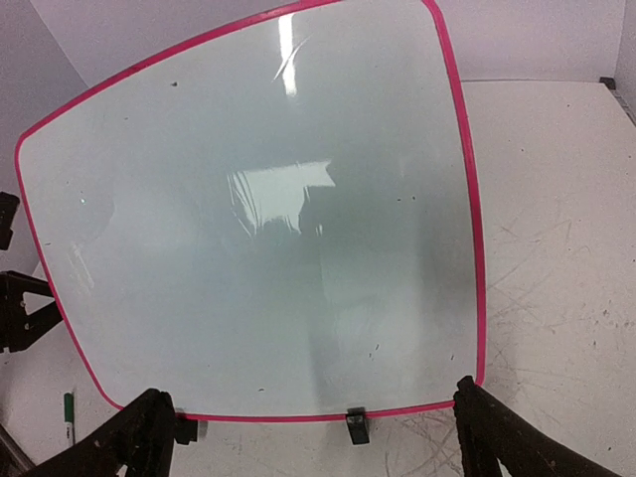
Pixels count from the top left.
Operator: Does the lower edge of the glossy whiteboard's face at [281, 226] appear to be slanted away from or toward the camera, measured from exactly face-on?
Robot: Away.
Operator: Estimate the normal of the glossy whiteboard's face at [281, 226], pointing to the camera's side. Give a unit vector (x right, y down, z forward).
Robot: x=-0.03, y=0.27, z=-0.96
